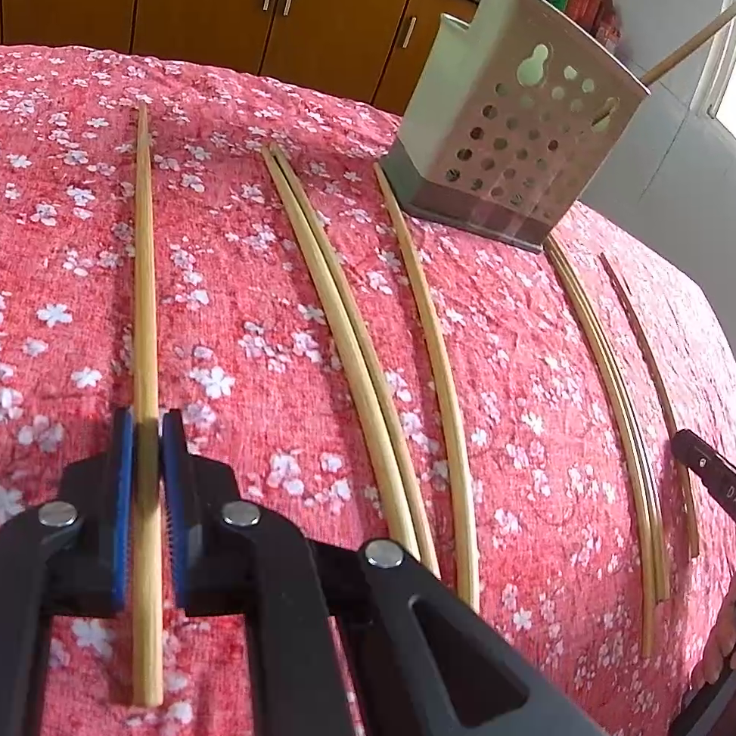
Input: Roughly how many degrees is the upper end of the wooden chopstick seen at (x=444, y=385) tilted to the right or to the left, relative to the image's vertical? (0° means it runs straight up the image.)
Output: 12° left
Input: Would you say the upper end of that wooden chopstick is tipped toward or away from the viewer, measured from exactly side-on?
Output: Away
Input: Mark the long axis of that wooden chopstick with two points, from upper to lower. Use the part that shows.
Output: (x=375, y=164) and (x=468, y=613)
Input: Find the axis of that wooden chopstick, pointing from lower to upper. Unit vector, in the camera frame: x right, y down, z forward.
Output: [-0.12, -0.83, 0.55]
